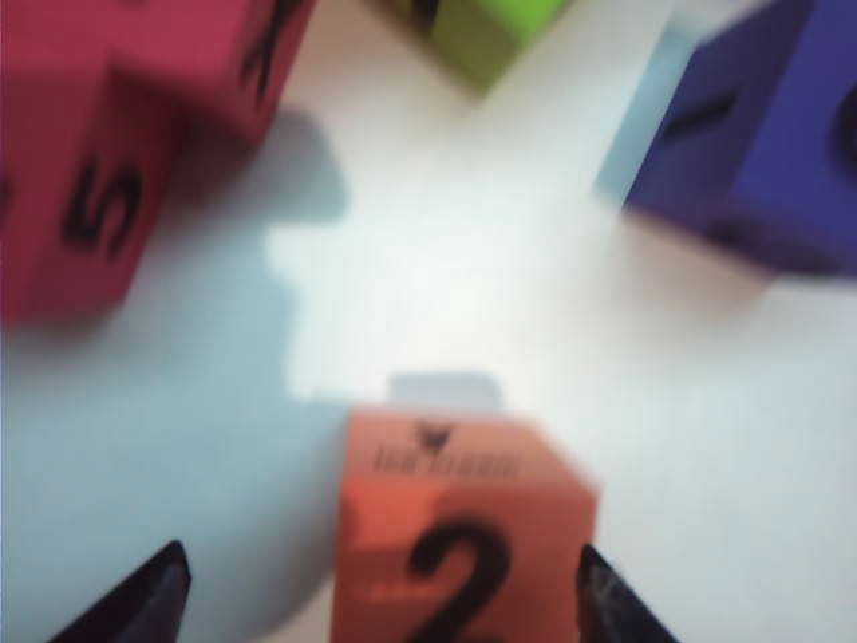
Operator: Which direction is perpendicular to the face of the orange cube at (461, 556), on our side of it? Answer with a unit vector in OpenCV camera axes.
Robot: [0.10, 0.09, -0.99]
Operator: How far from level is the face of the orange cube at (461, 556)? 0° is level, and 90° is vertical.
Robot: 2°
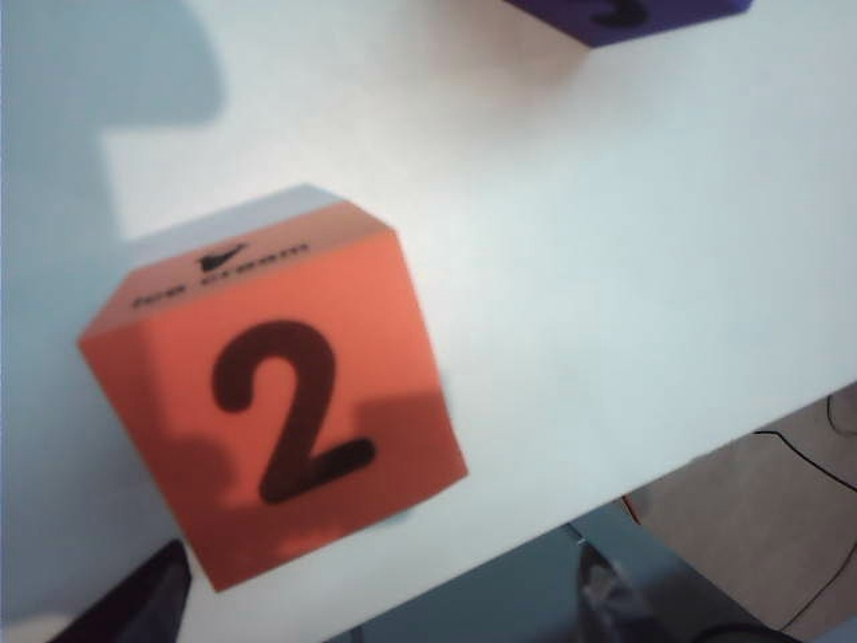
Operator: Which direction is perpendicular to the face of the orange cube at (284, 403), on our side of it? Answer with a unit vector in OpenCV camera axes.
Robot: [0.29, 0.27, -0.92]
